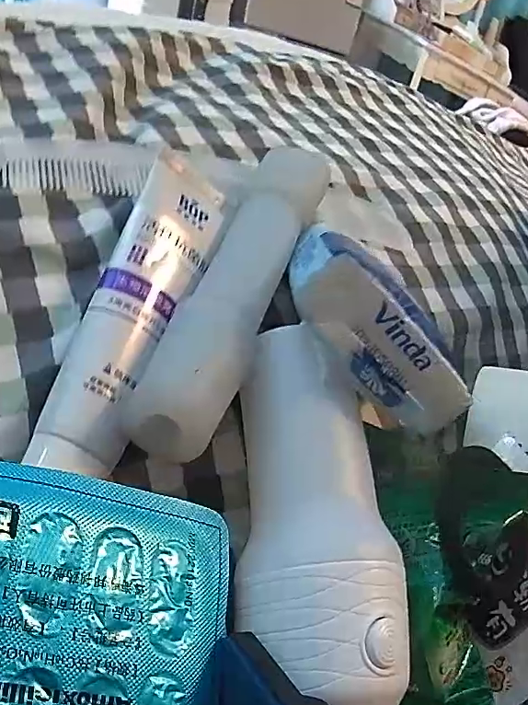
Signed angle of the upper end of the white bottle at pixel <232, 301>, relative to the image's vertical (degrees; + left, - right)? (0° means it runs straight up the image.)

-25

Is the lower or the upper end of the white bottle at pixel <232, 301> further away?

The upper end

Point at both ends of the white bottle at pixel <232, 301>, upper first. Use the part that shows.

<300, 144> and <153, 456>

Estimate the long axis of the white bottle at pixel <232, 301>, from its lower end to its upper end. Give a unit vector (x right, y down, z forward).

(0.31, -0.70, 0.64)

